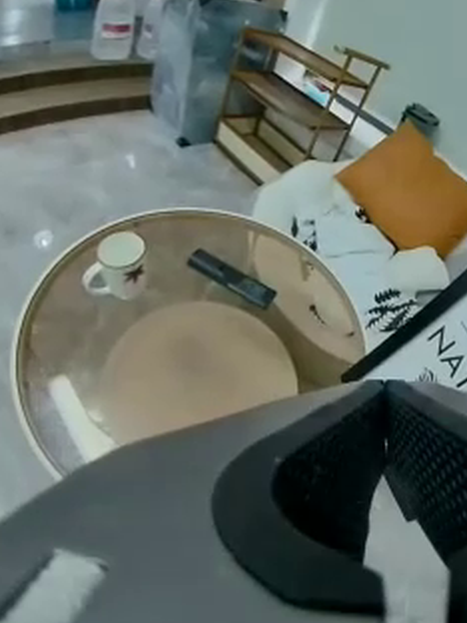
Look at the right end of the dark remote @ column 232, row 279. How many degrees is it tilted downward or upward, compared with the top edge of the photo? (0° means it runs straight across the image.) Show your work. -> Ends: right column 273, row 302; left column 190, row 254
Result: down by 31°
